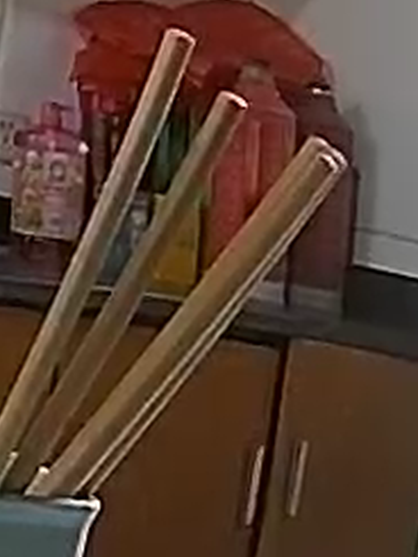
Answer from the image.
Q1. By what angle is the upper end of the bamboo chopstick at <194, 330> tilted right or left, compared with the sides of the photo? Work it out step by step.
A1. Ends: upper <328, 148>; lower <50, 509>
Result: right by 38 degrees

